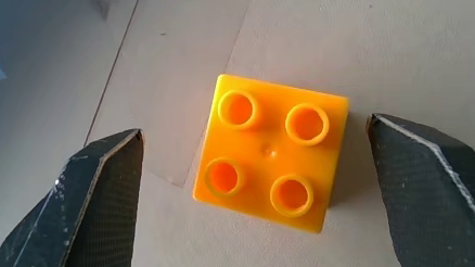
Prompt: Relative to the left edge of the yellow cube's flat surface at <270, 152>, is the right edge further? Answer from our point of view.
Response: No.

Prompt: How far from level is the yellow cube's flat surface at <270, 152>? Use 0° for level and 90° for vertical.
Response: 4 degrees.

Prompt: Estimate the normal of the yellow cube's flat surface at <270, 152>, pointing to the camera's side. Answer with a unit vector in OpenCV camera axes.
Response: (-0.26, -0.01, -0.97)

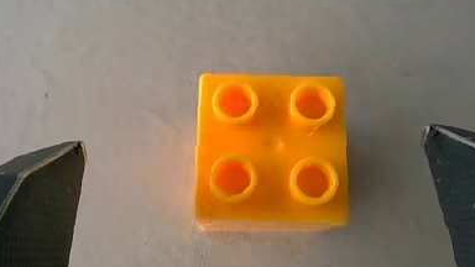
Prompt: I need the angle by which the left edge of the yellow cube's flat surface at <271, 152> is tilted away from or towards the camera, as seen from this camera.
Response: Towards by 6 degrees.

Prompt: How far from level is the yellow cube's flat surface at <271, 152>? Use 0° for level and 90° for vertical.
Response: 3 degrees.

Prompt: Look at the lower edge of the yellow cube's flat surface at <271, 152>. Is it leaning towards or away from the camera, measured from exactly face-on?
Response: Towards.

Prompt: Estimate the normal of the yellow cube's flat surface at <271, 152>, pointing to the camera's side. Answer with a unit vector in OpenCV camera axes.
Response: (0.03, -0.27, -0.96)

